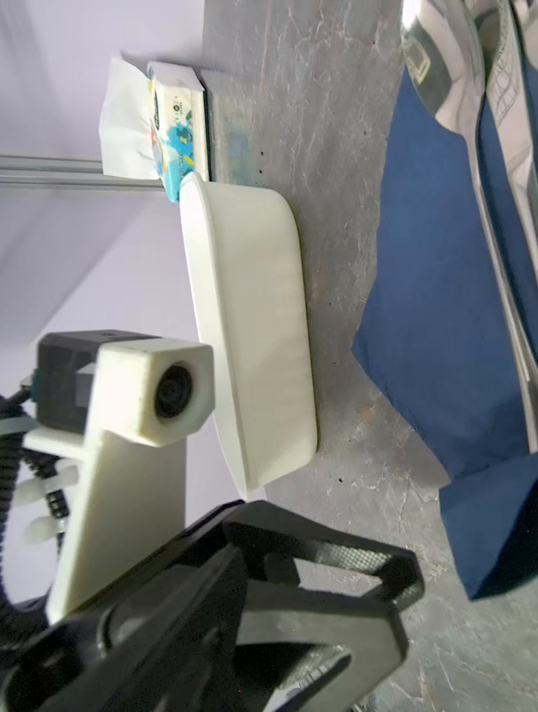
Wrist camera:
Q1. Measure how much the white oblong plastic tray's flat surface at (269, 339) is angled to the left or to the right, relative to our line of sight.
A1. 28° right

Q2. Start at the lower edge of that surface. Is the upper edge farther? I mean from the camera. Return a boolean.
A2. False

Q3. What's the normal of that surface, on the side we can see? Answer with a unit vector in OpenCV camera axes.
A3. [0.47, 0.18, -0.87]

